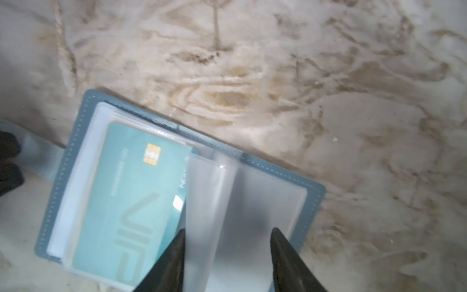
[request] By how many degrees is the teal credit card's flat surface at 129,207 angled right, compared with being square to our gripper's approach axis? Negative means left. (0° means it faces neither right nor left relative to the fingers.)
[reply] -2
